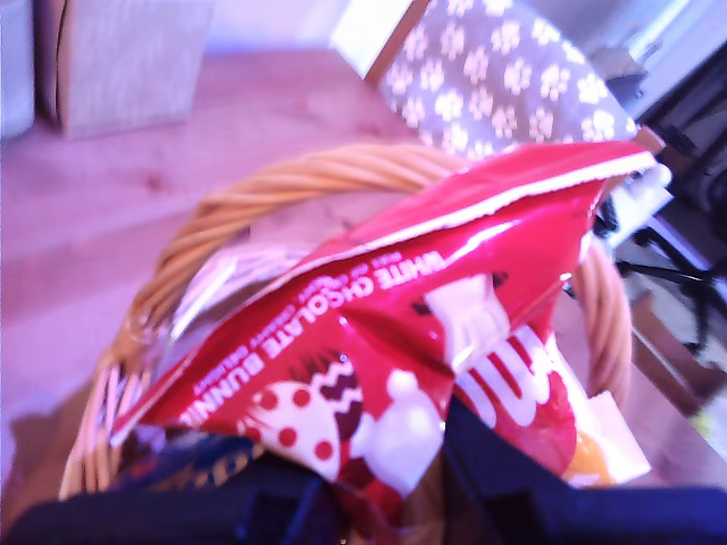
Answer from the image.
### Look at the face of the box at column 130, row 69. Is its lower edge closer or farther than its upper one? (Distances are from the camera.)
farther

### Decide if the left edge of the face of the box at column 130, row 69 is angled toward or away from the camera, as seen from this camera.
toward the camera

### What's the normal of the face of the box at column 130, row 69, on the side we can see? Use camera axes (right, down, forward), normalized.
x=0.61, y=0.75, z=-0.24

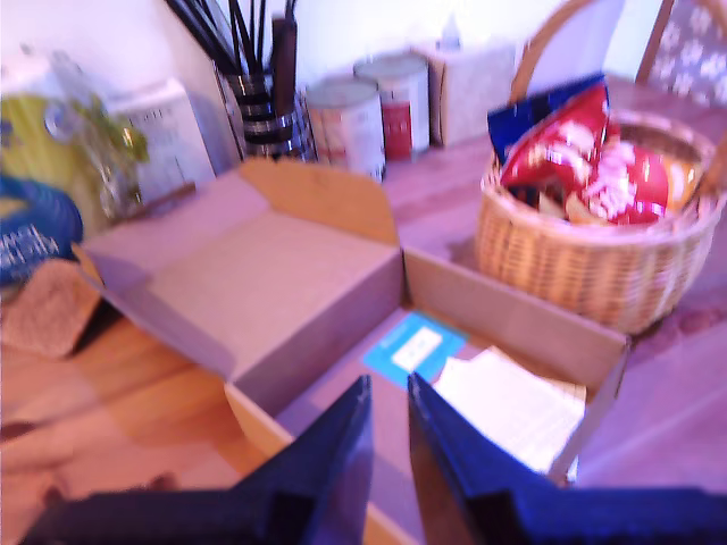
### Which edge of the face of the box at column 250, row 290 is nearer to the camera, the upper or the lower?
the lower edge

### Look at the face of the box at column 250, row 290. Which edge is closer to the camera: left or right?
the right edge

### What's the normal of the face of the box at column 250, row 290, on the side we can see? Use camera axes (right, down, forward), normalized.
x=-0.09, y=-0.74, z=-0.66

